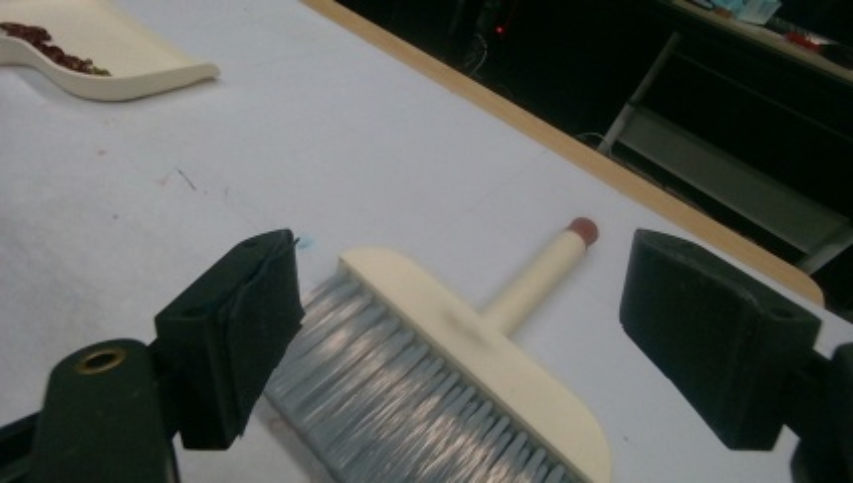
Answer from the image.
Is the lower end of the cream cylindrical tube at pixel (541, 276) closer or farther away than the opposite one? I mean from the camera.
closer
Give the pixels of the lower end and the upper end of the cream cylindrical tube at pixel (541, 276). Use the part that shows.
(491, 328) and (592, 222)
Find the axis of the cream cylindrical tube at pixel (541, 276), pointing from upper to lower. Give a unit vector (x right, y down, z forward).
(-0.63, 0.44, -0.63)
